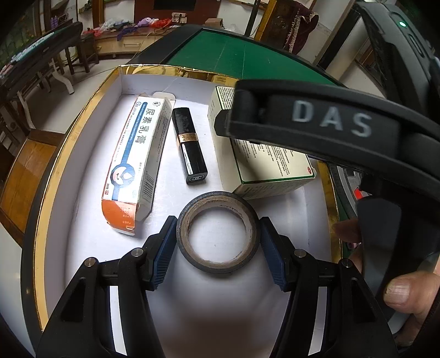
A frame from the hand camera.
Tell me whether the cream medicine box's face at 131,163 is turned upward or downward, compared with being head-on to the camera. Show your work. Normal (right, down, forward): (0.20, -0.44, -0.87)
Result: Up
